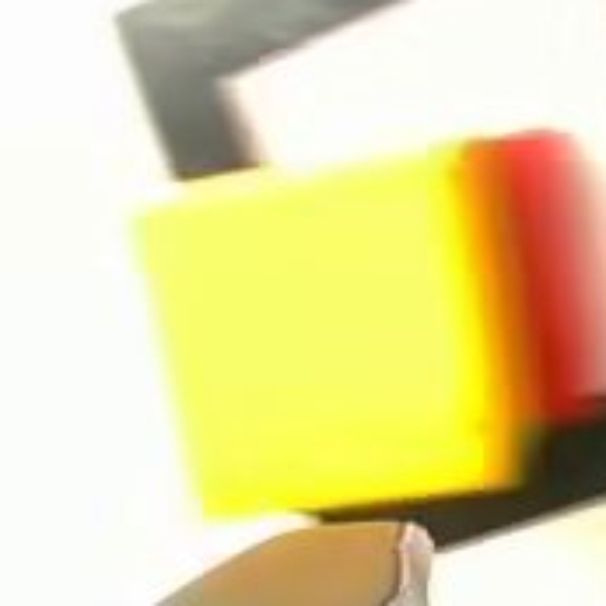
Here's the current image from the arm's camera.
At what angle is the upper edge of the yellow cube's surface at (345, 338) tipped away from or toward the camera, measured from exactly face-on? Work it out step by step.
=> Normal (right, down, forward): x=-0.31, y=0.08, z=-0.95
Result: 6° toward.
